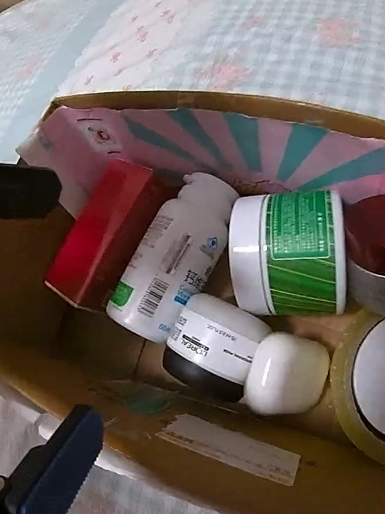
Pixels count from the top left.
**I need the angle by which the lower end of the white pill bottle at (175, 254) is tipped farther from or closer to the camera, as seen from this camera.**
12° closer.

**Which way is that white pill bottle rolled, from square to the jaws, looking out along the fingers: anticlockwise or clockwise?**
Clockwise.

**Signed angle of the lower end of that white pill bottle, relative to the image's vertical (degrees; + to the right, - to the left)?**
-30

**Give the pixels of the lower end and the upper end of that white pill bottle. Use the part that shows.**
(132, 331) and (220, 179)

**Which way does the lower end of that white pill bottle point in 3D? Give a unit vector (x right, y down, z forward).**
[-0.48, 0.85, -0.21]

